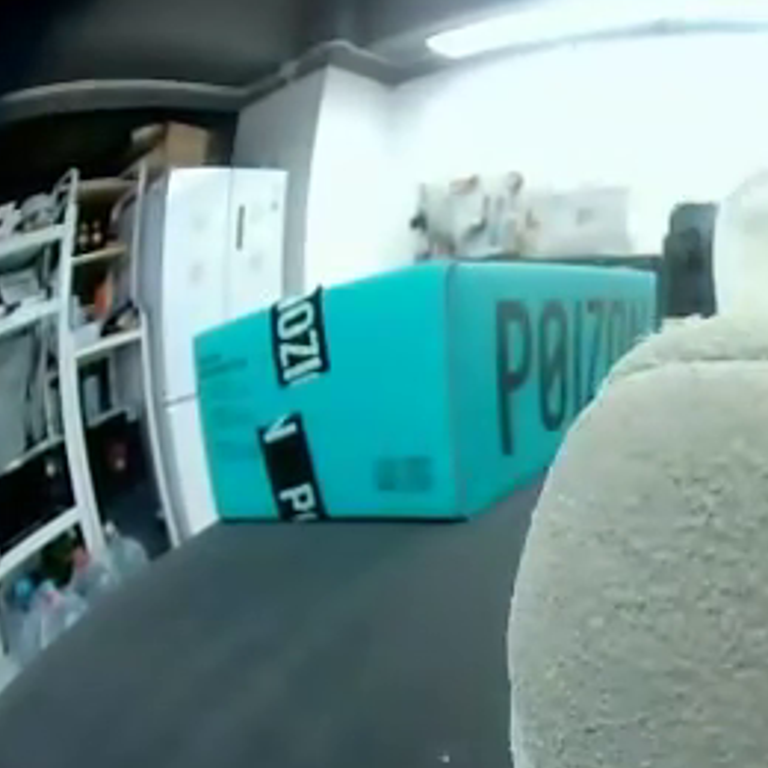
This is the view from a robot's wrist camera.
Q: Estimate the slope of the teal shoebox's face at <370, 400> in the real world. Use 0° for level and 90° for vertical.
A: 90 deg
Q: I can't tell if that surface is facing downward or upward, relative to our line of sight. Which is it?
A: Downward
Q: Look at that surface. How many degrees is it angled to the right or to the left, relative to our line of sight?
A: To the left by 41 deg
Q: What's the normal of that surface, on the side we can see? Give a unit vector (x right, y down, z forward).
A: [-0.63, 0.16, -0.76]
